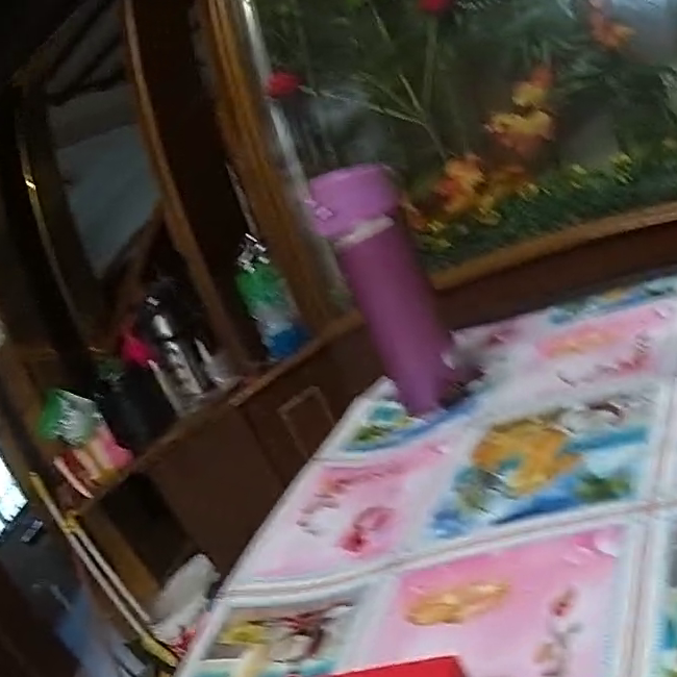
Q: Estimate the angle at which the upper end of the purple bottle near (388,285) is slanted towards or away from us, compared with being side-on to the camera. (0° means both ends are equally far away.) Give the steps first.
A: Ends: upper (340,164); lower (442,406)
Axis, lower to upper (right, down, forward): [-0.48, -0.87, -0.14]
Result: towards by 6°
